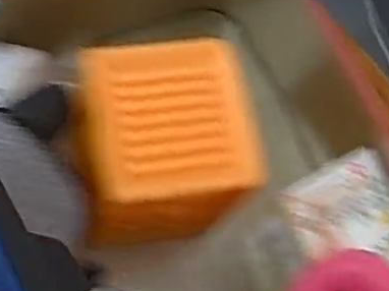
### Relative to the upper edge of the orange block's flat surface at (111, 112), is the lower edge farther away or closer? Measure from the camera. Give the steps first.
Normal (right, down, forward): [0.30, -0.40, -0.86]
Result: Closer.

